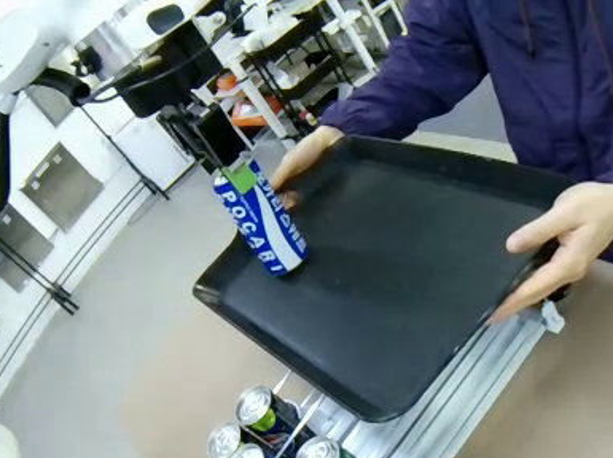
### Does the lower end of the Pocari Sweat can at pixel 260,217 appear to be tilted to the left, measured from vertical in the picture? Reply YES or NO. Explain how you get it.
Ends: lower 293,269; upper 228,164
Result: NO

